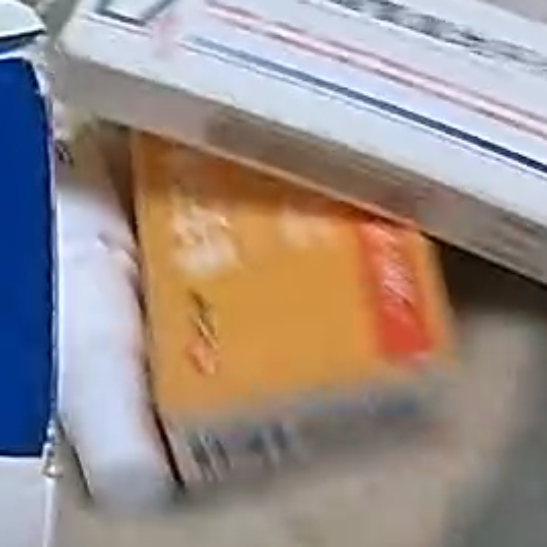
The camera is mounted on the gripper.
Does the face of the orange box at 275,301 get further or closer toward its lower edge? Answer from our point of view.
closer

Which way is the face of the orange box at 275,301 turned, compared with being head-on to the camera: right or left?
left

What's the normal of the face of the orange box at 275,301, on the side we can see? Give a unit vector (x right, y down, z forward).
(-0.16, -0.58, -0.80)

